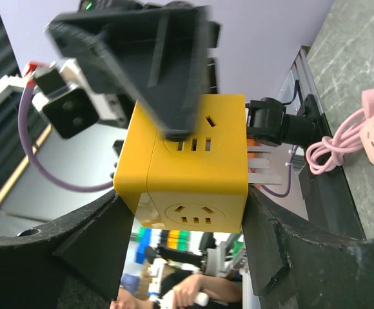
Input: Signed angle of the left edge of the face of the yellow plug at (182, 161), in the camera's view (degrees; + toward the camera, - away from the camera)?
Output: -7
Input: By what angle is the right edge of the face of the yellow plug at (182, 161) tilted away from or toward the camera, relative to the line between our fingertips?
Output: toward by 3 degrees
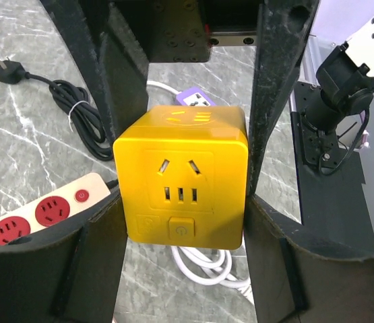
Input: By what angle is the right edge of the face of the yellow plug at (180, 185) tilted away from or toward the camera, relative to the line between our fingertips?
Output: toward by 6 degrees
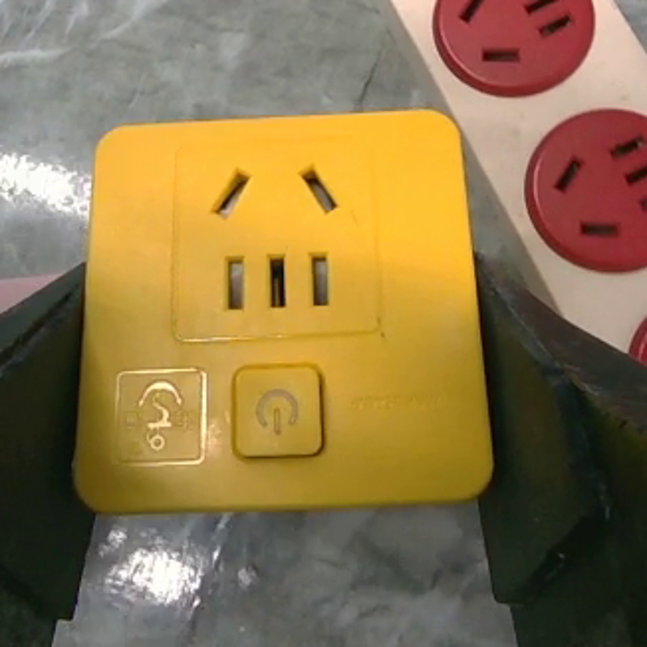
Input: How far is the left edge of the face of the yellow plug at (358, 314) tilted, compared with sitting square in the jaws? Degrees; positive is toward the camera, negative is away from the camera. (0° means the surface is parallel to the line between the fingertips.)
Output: -4
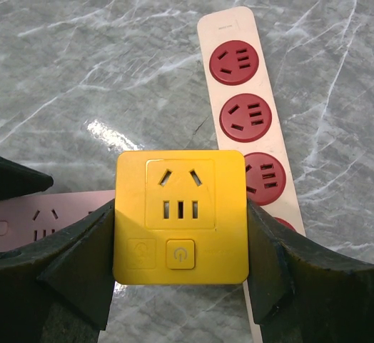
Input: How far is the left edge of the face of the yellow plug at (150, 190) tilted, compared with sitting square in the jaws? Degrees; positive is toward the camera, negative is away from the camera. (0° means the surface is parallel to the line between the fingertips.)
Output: 2
